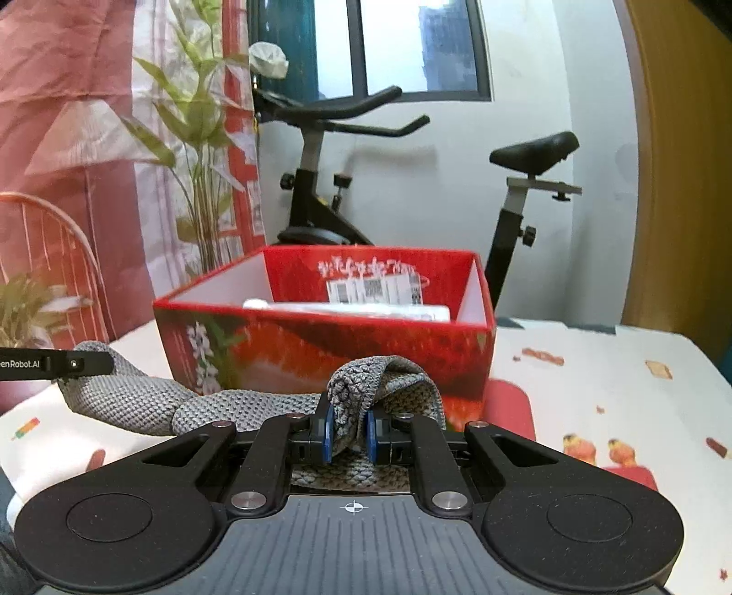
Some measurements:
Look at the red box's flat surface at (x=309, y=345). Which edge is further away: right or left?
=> The left edge
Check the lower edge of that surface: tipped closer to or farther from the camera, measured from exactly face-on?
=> Farther from the camera
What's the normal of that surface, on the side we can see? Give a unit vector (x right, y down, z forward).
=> x=-0.26, y=0.33, z=-0.91
